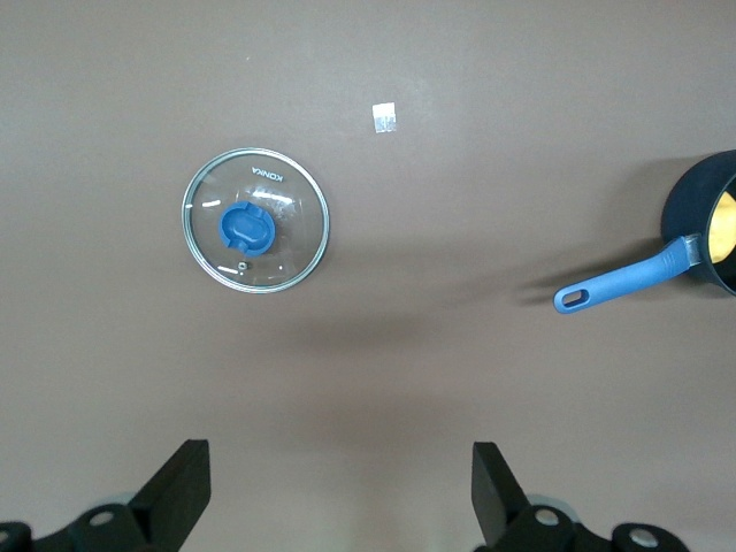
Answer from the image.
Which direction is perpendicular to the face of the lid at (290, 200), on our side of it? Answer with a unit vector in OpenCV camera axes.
[0.01, 0.24, -0.97]
